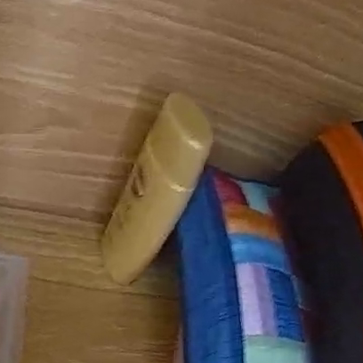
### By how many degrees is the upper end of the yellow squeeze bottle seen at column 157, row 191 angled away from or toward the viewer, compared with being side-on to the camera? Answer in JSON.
{"direction": "toward", "degrees": 37}

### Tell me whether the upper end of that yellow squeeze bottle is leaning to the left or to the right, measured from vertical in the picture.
Right.

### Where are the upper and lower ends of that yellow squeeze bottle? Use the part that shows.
column 197, row 101 and column 110, row 277

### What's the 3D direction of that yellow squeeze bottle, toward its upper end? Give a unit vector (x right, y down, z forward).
x=0.41, y=-0.73, z=-0.55

